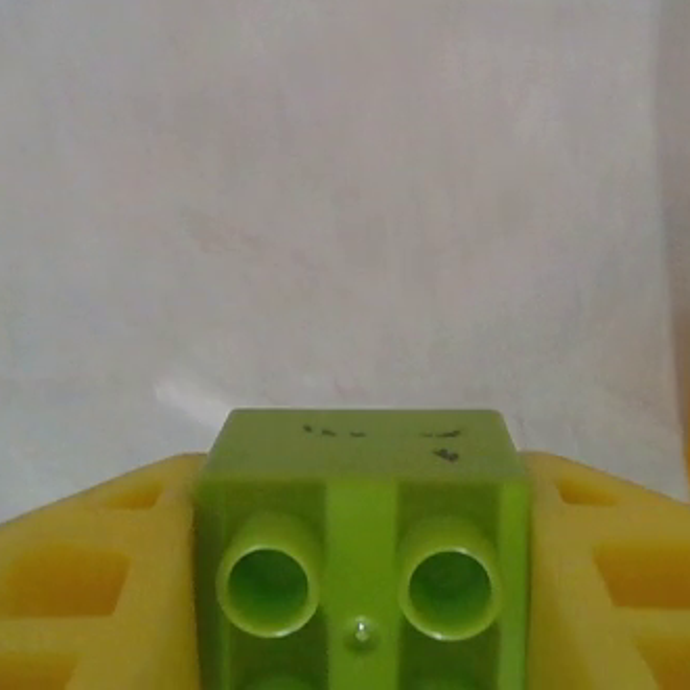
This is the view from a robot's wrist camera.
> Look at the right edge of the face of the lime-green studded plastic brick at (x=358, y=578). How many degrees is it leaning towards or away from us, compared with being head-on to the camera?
towards us by 1 degree
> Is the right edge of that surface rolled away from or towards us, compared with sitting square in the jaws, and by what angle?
towards us by 1 degree
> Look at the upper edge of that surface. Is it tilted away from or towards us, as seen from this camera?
towards us
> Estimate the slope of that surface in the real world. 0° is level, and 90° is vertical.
19 degrees
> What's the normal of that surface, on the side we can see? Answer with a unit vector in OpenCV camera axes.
[-0.02, 0.18, -0.98]
